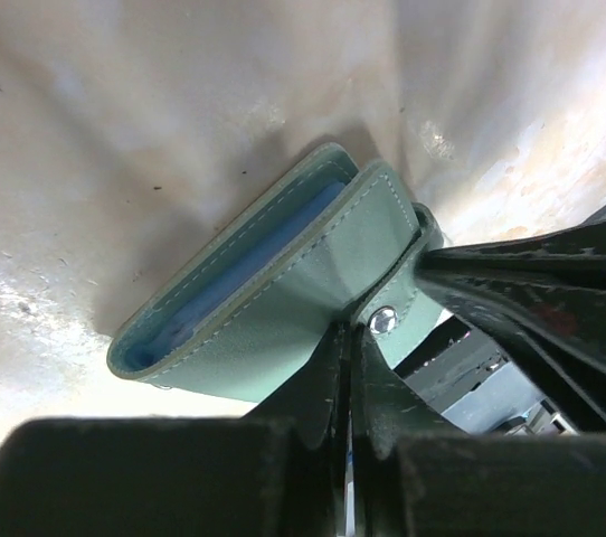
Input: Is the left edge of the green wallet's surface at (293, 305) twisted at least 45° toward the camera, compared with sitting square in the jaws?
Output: no
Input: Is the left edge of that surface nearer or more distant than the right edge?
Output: nearer
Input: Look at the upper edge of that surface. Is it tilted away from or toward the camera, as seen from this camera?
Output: toward the camera
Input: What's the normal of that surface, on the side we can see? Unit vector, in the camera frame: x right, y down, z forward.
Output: (0.53, 0.59, -0.61)
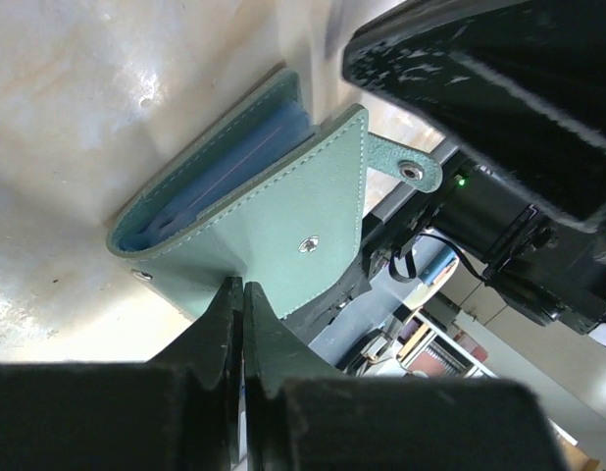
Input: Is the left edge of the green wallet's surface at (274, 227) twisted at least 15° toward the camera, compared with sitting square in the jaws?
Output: yes
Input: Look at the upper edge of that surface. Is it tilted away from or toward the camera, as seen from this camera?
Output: toward the camera
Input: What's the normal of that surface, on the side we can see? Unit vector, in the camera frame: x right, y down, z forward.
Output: (0.54, 0.70, -0.46)
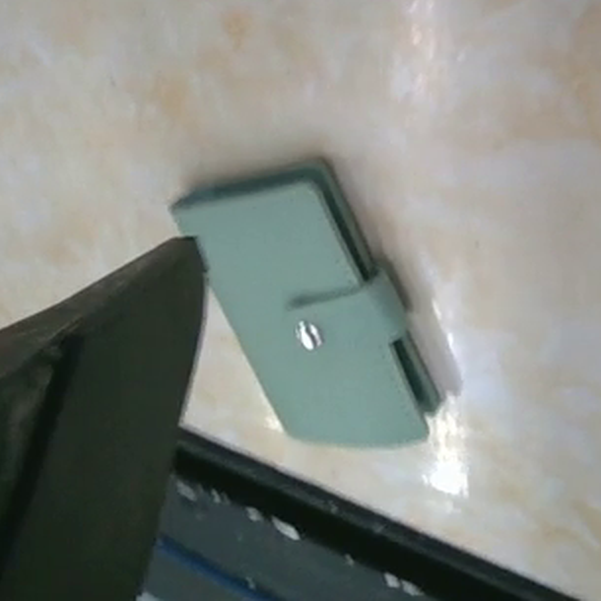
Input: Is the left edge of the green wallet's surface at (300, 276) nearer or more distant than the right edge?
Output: more distant
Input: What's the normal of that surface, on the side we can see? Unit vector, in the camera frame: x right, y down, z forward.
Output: (-0.59, 0.53, -0.61)
